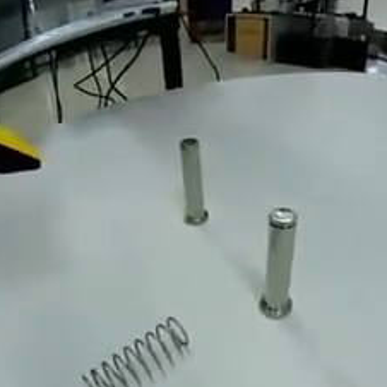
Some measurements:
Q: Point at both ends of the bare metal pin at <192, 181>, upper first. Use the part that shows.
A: <189, 137> and <196, 225>
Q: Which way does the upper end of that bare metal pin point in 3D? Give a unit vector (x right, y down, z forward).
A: x=-0.08, y=-0.85, z=-0.51
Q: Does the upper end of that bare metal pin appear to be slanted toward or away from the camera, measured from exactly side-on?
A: toward
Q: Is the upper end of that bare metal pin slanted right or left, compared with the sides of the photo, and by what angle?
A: left by 5°
